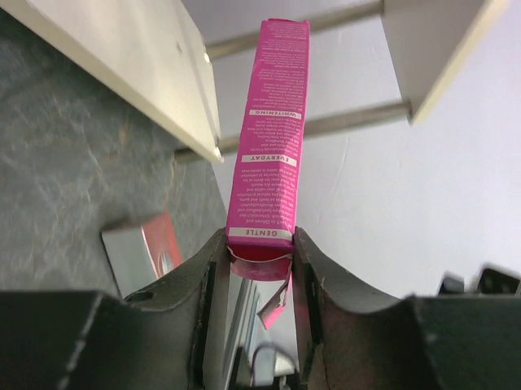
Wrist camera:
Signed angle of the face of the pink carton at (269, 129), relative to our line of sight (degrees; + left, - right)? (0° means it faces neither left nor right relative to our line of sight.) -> 4
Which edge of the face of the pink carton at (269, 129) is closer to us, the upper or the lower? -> the lower edge
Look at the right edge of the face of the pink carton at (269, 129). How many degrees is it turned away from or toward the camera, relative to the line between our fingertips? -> toward the camera by 4 deg
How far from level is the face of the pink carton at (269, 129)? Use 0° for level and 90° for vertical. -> 80 deg
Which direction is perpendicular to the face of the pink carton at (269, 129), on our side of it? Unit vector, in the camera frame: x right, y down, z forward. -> (-0.08, -0.51, -0.86)
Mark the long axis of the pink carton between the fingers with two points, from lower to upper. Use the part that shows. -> (254, 279) and (287, 20)
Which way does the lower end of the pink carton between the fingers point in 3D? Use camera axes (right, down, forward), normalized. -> (-0.12, 0.86, -0.50)
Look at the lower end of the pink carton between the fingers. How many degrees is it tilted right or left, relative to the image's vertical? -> left by 7 deg
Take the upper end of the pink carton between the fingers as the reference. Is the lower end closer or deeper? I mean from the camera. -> closer
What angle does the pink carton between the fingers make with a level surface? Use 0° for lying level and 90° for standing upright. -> 11 deg
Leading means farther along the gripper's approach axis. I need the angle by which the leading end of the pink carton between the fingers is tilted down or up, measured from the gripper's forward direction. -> up by 10 deg
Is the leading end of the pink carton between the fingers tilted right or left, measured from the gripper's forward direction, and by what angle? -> right by 7 deg
